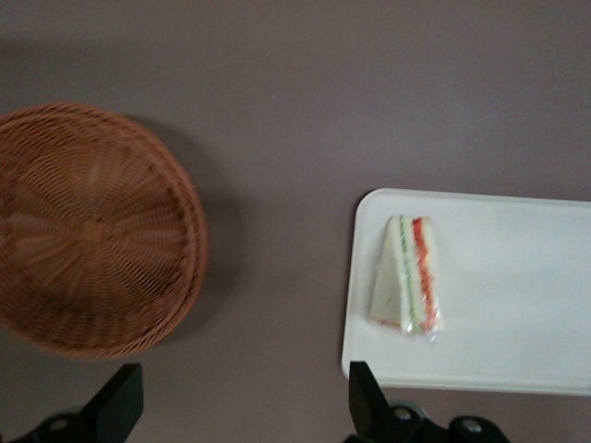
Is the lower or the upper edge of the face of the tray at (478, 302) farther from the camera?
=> Lower
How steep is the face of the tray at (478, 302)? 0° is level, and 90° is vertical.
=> 0 degrees
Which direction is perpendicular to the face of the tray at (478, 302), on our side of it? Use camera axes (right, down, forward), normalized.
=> (0.01, 0.16, -0.99)
